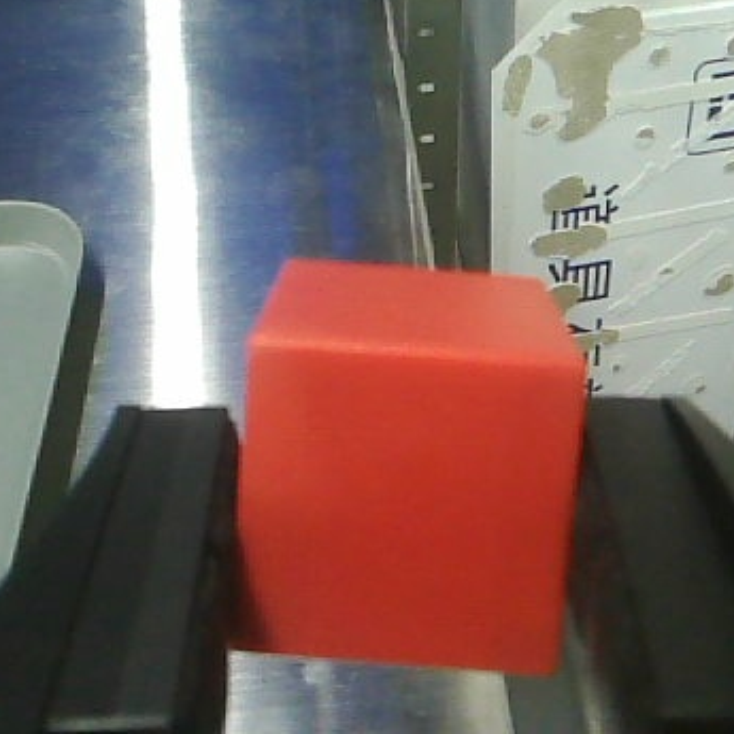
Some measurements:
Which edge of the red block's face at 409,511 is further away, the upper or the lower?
Lower

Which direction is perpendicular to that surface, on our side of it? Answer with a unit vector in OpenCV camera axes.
[-0.02, 0.36, -0.93]

